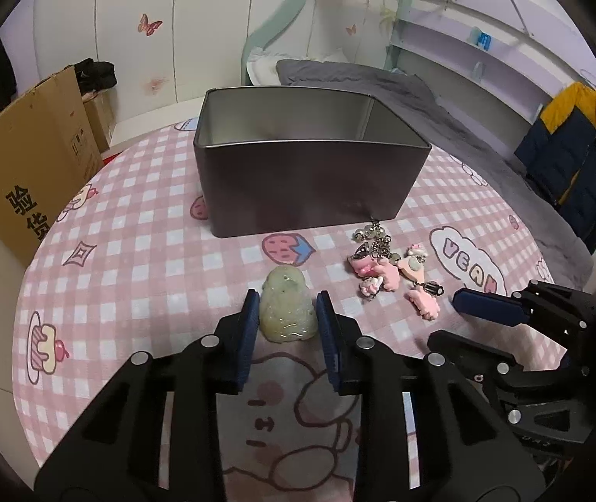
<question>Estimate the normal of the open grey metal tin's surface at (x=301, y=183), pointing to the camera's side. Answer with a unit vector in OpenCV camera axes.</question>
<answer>x=0.24, y=0.82, z=-0.52</answer>
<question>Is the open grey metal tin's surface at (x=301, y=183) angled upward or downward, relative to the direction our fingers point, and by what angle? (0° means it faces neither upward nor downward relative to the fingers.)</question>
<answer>downward by 38 degrees</answer>
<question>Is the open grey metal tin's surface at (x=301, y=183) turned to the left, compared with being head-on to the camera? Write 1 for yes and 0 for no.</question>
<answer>0</answer>
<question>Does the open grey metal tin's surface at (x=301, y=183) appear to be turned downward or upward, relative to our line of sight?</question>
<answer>downward</answer>
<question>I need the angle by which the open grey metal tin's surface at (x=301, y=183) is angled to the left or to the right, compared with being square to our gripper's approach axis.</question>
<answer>to the right by 15 degrees</answer>
